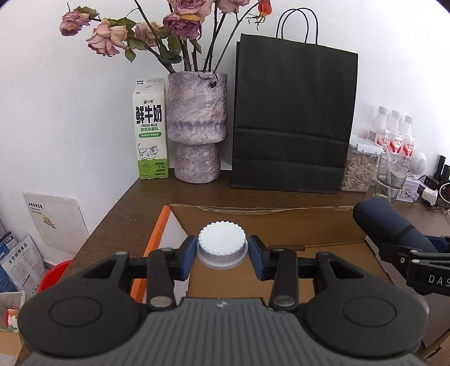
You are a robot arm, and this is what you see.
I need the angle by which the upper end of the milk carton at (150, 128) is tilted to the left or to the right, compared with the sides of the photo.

2 degrees left.

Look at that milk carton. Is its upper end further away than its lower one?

No.

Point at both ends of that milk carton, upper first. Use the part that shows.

(149, 79) and (153, 178)

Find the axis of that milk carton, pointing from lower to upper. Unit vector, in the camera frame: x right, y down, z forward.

[0.05, -0.91, -0.41]

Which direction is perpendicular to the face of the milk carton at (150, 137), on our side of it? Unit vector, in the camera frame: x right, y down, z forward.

[0.20, 0.41, -0.89]

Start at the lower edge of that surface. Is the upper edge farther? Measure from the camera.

No.

